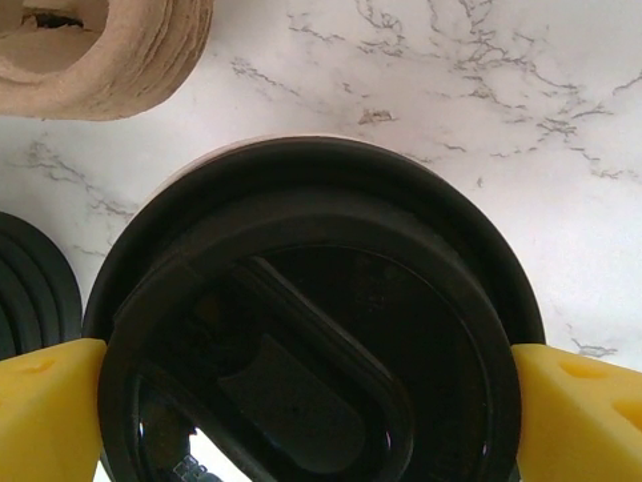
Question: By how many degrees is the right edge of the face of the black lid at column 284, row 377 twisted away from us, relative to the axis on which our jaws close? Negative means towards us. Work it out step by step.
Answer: Normal (right, down, forward): [0.02, 0.24, -0.97]
Line between the fingertips: [1.00, 0.00, 0.02]
Result: 0

